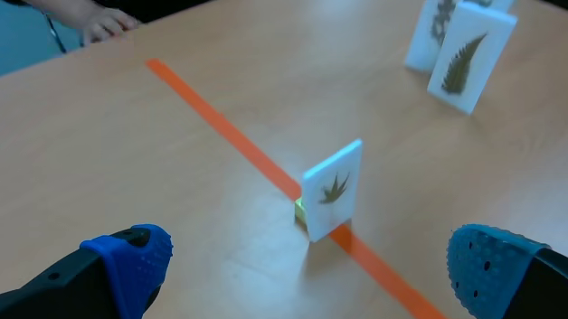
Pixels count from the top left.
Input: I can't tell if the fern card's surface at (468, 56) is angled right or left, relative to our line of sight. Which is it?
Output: left
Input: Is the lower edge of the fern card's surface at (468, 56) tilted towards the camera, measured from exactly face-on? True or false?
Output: false
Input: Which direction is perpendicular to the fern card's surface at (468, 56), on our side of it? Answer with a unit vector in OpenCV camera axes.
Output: [-0.73, 0.42, -0.54]
